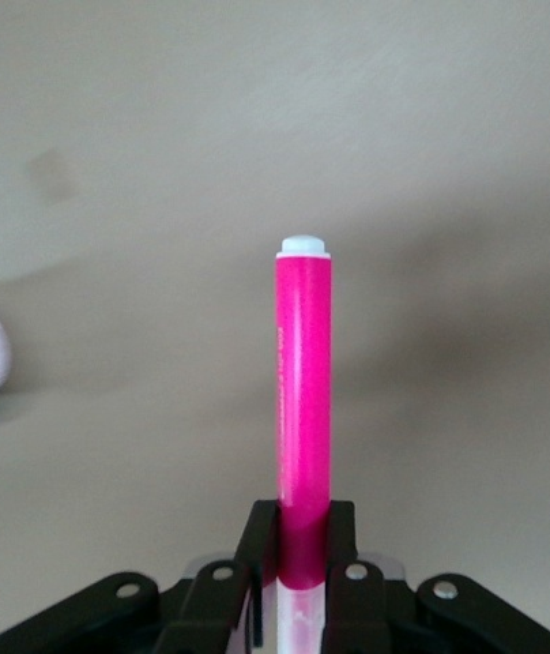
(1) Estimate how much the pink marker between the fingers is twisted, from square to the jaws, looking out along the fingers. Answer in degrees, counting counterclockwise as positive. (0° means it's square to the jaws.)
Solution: -2
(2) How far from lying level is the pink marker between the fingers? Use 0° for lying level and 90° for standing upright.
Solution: 15 degrees
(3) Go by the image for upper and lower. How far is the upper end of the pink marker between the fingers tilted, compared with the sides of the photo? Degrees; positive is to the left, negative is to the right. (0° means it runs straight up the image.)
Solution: -1
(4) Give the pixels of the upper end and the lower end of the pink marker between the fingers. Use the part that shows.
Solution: (x=307, y=236) and (x=301, y=653)
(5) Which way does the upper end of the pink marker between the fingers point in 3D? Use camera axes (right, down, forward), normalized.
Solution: x=0.01, y=-1.00, z=-0.05
